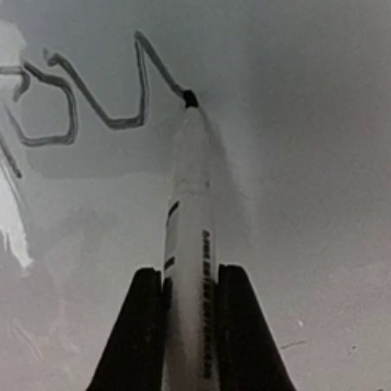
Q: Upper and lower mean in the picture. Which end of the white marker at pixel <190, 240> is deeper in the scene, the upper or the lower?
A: Upper.
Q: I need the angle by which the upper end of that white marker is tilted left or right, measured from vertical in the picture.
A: 0 degrees.
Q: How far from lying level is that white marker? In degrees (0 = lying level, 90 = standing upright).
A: 26 degrees.
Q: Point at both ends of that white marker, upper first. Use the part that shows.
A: <191, 91> and <190, 390>
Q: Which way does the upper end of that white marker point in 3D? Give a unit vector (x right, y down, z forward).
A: [-0.01, -0.66, 0.75]
